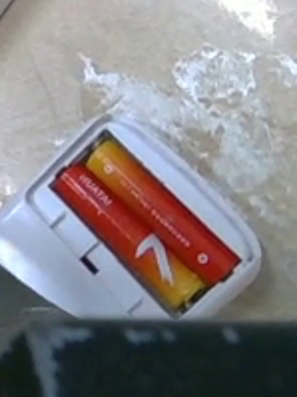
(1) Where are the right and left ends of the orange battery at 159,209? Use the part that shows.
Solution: 227,275 and 95,147
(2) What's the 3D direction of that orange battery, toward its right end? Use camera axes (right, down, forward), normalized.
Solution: x=0.69, y=0.70, z=-0.20
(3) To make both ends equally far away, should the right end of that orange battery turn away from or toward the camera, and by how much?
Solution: Turn it 11° away from the camera.
